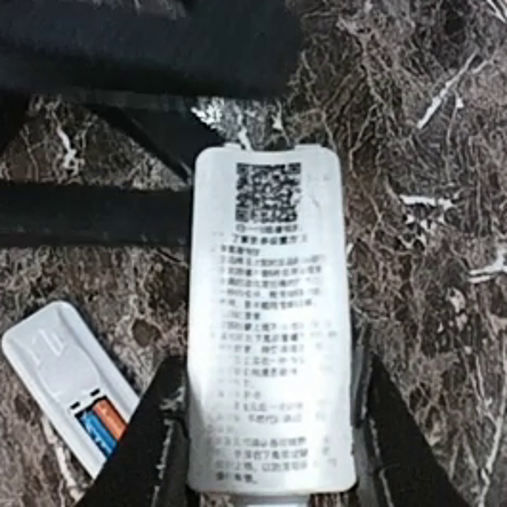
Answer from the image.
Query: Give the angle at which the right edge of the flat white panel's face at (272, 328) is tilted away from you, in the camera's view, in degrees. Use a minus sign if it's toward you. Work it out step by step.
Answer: Normal (right, down, forward): [0.03, -0.29, -0.96]
Result: 3
